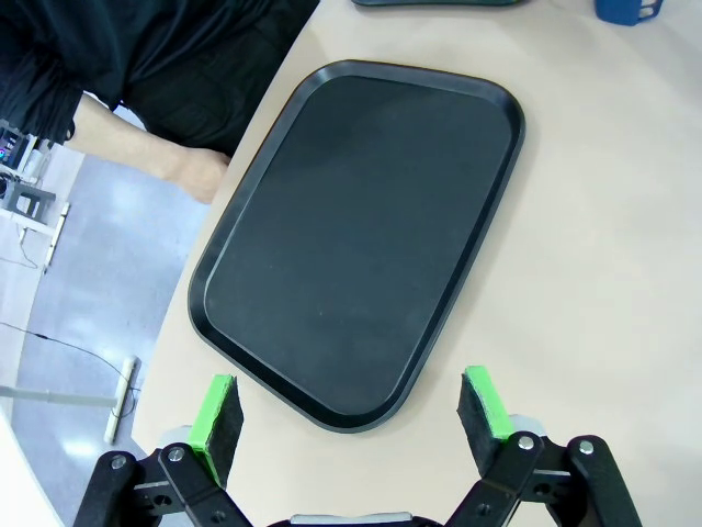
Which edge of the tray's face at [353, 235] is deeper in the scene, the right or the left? Left
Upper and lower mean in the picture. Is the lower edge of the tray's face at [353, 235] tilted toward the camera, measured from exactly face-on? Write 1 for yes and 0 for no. 1
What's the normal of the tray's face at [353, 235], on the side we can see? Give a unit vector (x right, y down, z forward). x=-0.39, y=-0.29, z=-0.87
